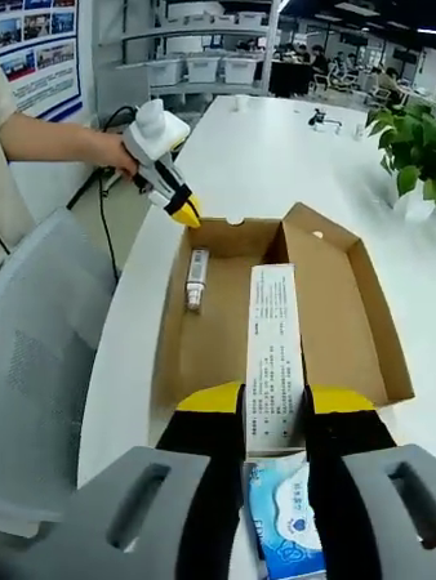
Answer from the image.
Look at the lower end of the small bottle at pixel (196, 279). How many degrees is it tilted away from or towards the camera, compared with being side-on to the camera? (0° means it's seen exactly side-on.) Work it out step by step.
Ends: lower (191, 311); upper (201, 248)
Axis, upper to lower (right, down, forward): x=-0.08, y=0.84, z=-0.53
Result: towards the camera by 34 degrees
